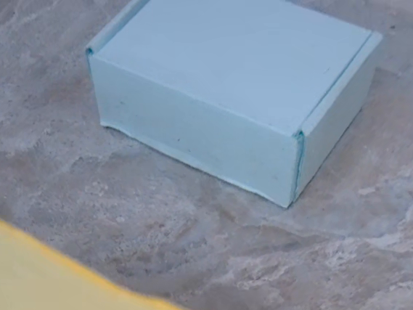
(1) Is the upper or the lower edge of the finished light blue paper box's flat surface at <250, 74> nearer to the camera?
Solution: Lower.
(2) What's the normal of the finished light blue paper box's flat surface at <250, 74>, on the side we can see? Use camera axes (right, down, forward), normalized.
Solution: x=-0.05, y=-0.80, z=-0.60
